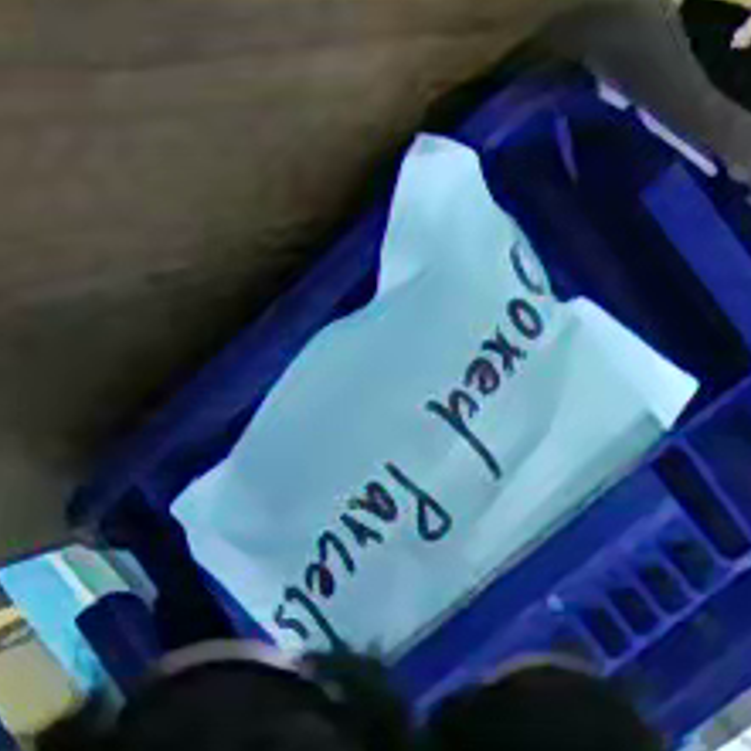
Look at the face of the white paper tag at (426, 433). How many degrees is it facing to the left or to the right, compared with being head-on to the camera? 23° left
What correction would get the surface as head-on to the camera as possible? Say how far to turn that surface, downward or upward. turn it 7° up
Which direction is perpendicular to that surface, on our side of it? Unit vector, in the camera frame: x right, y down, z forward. [-0.41, 0.08, -0.91]
